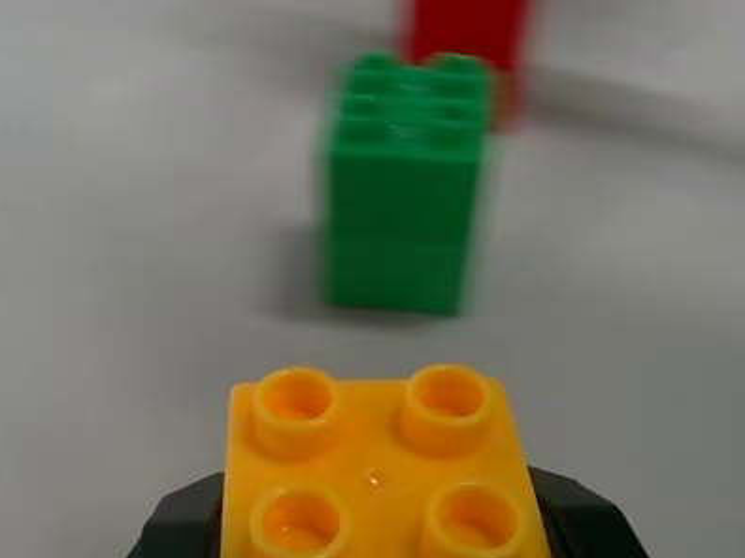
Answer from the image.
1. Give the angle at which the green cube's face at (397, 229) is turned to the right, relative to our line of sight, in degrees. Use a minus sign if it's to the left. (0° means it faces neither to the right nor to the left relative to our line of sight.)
-5
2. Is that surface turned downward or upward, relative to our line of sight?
down
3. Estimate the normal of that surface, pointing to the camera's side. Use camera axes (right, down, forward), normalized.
[-0.10, 0.59, -0.80]
